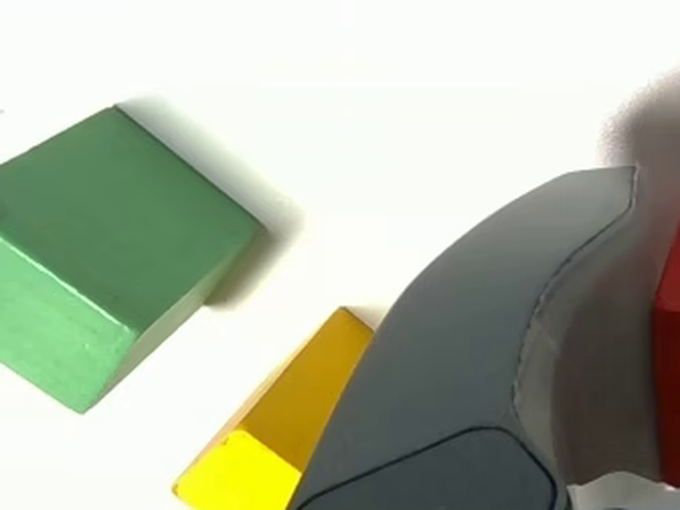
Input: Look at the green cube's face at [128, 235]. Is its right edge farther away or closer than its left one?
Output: farther away
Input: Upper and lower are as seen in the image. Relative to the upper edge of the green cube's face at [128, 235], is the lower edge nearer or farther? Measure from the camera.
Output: nearer
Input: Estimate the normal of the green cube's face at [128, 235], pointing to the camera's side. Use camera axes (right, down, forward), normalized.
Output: (0.43, -0.49, -0.76)
